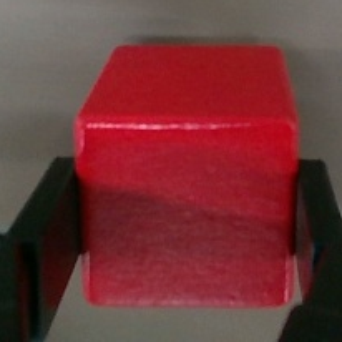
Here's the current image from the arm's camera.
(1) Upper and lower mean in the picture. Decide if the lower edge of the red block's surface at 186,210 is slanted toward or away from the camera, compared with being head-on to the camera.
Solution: away from the camera
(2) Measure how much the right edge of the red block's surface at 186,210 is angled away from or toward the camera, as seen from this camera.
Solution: 4 degrees toward the camera
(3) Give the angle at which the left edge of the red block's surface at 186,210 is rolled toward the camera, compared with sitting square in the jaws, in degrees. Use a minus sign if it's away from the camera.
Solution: 0
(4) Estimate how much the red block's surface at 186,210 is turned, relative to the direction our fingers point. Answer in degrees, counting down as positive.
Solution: 5
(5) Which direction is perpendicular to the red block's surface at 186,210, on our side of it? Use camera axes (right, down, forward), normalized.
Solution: (-0.08, 0.48, -0.88)
